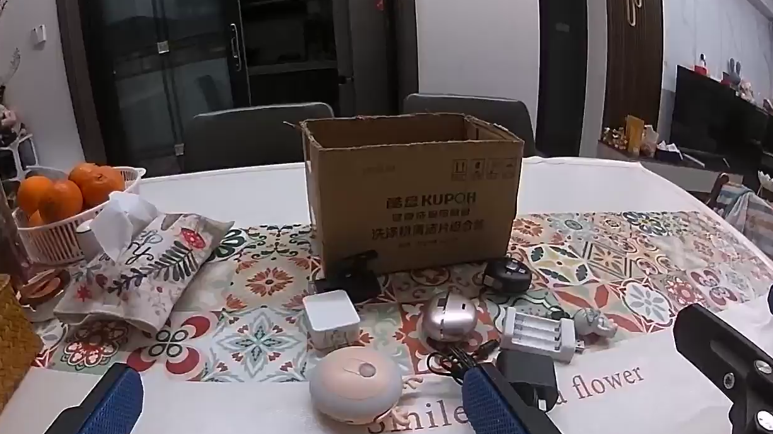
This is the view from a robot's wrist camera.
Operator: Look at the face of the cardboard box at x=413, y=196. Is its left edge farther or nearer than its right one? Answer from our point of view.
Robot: nearer
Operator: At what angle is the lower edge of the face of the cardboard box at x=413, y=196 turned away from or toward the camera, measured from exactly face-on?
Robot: away from the camera by 24°
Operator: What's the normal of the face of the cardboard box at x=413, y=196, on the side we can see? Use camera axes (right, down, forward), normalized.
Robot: [0.26, 0.44, -0.86]
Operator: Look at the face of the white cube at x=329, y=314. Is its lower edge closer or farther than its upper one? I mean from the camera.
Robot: closer
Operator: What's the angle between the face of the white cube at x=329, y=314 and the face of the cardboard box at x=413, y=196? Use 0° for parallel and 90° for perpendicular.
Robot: 90°
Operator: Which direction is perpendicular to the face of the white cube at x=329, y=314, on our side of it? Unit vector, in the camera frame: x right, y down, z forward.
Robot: [0.02, -0.89, -0.45]
